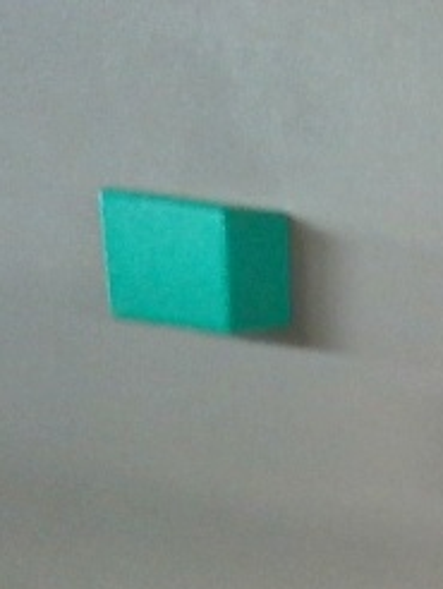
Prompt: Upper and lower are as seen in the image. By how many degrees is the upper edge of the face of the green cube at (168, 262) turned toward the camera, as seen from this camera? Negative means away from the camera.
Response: 2

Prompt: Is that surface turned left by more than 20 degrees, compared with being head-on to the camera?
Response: yep

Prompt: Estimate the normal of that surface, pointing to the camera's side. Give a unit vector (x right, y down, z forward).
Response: x=-0.50, y=0.06, z=-0.86

